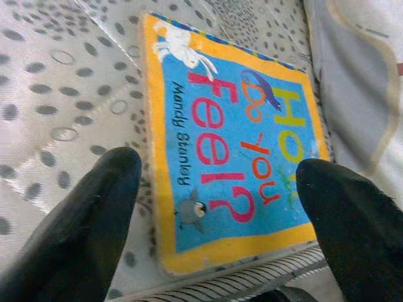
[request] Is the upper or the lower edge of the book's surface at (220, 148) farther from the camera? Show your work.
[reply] Normal (right, down, forward): x=0.55, y=-0.26, z=-0.80
Result: the upper edge
